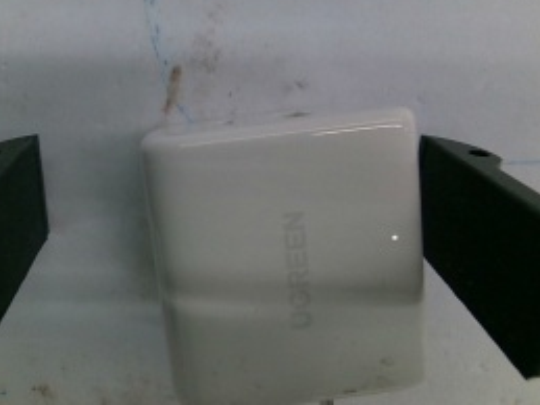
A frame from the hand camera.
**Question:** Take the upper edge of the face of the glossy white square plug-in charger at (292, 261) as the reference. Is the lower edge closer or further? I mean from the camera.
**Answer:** further

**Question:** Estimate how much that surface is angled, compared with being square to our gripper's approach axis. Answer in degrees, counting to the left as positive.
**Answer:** 0

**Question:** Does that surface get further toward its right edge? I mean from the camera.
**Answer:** yes

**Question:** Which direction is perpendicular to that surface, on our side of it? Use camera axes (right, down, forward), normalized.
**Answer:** [0.18, 0.24, -0.95]

